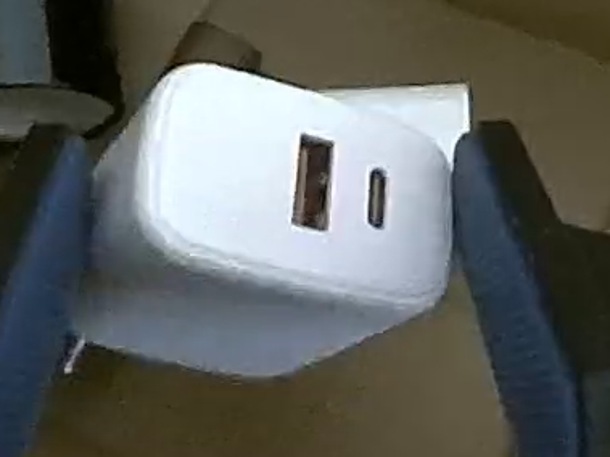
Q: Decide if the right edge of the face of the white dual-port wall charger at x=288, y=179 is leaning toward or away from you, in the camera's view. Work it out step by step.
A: Normal (right, down, forward): [0.26, -0.22, -0.94]
Result: Away.
